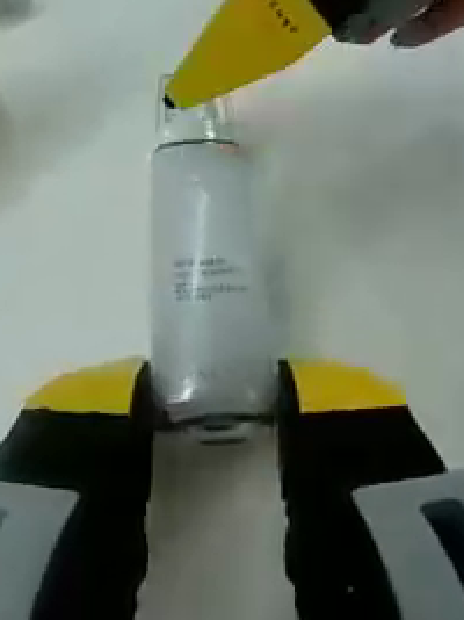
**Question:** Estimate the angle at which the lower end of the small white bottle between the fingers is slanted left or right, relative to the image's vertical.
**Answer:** right by 3 degrees

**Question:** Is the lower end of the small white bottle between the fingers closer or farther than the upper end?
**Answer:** closer

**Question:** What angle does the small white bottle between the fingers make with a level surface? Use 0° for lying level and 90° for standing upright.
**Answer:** 8 degrees

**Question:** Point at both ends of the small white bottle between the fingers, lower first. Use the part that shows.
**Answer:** (216,435) and (200,101)

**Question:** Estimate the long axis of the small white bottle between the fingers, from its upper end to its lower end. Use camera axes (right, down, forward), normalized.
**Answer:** [0.07, 0.91, -0.42]

